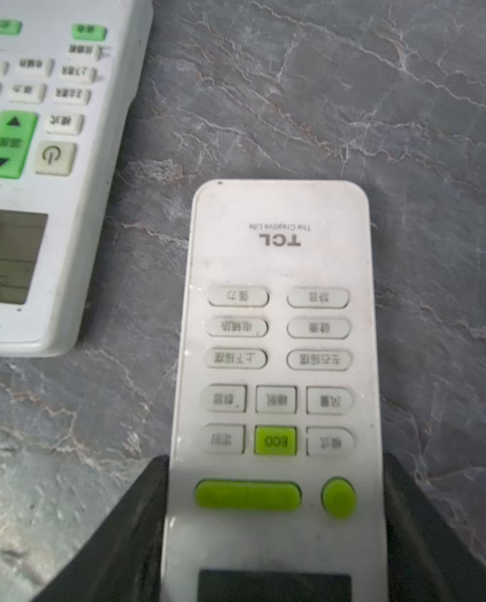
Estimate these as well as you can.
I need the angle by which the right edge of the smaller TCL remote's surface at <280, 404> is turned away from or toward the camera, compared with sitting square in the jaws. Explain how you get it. Normal (right, down, forward): x=-0.09, y=-0.24, z=-0.97
Line between the fingertips: x=1.00, y=0.00, z=-0.08
Result: 1 deg toward
